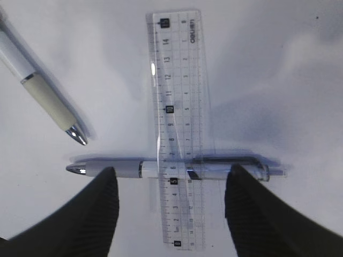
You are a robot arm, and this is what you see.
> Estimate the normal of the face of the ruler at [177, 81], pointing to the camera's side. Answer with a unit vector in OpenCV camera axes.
(-0.13, 0.42, -0.90)
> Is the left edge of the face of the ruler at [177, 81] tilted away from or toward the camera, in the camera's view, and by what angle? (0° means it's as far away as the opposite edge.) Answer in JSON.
{"direction": "away", "degrees": 7}
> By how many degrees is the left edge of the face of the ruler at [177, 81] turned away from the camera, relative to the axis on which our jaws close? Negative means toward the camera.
9
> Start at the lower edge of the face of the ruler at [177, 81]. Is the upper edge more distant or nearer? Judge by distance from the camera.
Nearer.
